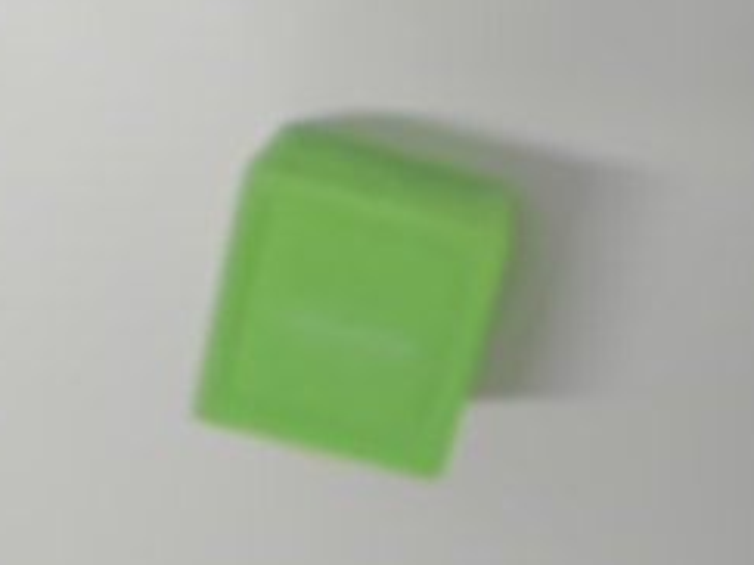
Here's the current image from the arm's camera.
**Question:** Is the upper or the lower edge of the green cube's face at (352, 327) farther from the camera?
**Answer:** lower

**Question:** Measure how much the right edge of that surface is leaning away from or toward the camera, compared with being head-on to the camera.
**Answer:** 5 degrees toward

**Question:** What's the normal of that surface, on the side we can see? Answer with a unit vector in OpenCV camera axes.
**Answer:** [-0.07, 0.24, -0.97]

